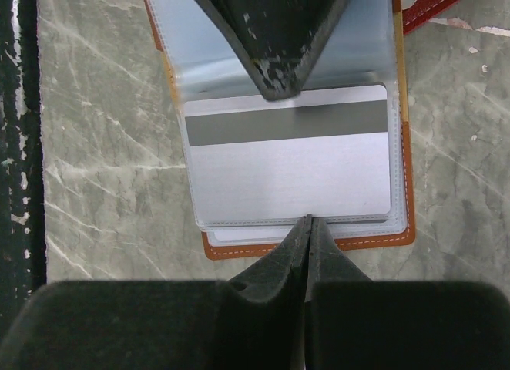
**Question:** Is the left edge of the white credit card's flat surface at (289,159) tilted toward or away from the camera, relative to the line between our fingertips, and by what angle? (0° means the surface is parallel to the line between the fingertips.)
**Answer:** 6° away

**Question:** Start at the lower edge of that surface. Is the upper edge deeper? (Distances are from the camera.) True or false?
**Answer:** false

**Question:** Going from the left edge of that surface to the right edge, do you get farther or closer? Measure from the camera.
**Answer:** closer

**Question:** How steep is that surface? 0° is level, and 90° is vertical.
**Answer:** 1°

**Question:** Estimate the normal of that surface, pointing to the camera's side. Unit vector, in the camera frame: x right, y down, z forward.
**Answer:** (-0.30, 0.27, -0.91)

